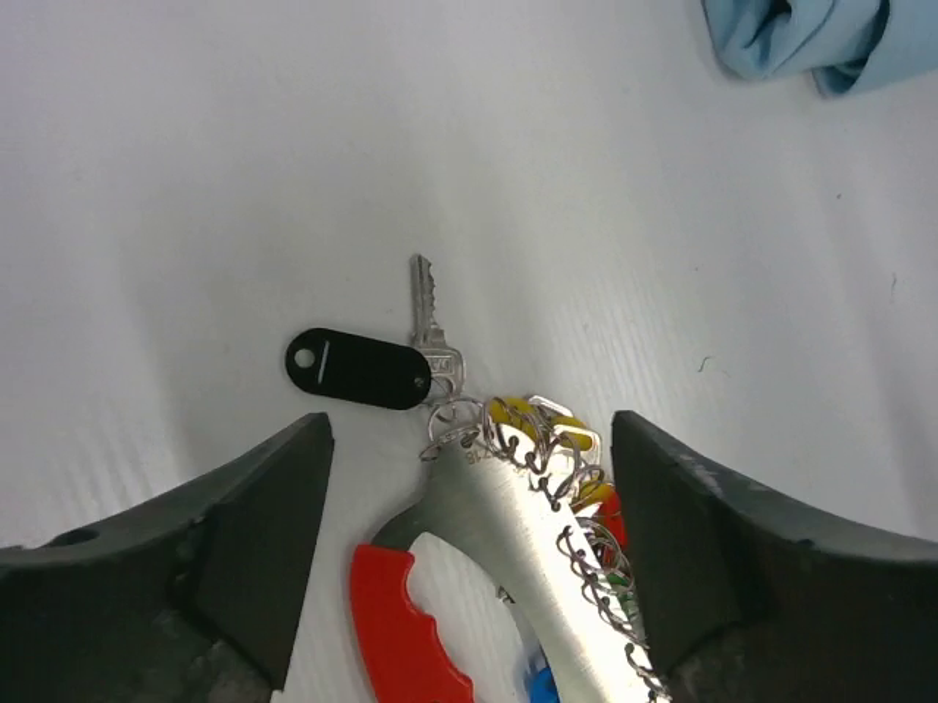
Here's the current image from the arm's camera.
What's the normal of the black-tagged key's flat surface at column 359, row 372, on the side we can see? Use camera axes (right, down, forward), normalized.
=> [0.31, -0.06, -0.95]
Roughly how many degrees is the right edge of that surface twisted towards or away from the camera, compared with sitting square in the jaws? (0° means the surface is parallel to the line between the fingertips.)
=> Away from the camera by 19°.
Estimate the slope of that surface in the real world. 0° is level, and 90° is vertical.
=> 2°.
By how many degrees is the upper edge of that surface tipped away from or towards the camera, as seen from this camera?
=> Away from the camera by 1°.
